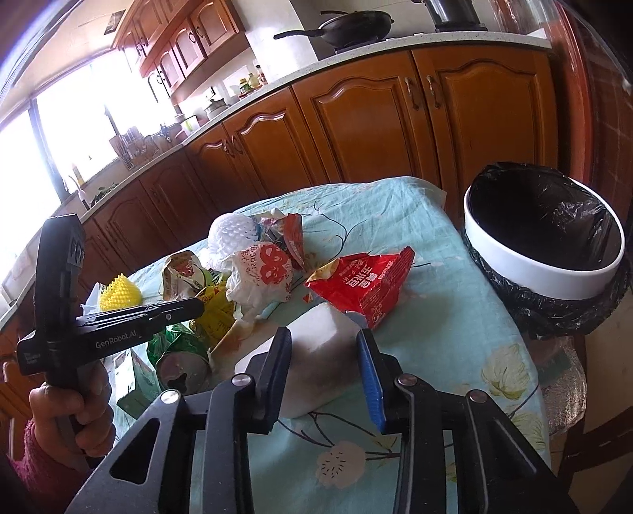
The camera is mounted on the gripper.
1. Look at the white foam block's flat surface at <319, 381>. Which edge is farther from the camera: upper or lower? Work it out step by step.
Normal (right, down, forward): [0.12, 0.37, -0.92]
Result: Lower
